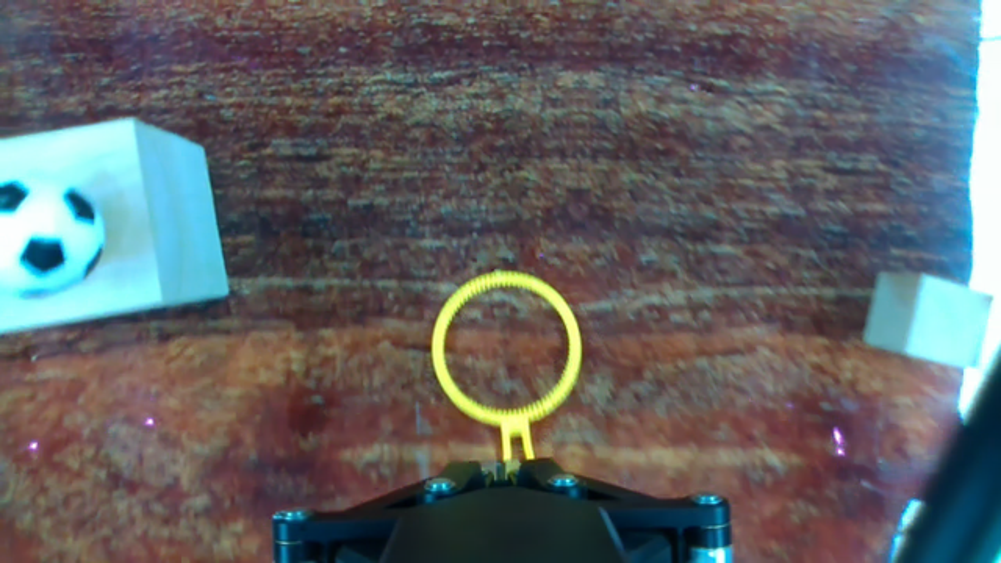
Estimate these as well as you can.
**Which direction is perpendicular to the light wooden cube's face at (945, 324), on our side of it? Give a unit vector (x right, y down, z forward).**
[0.00, 0.05, -1.00]

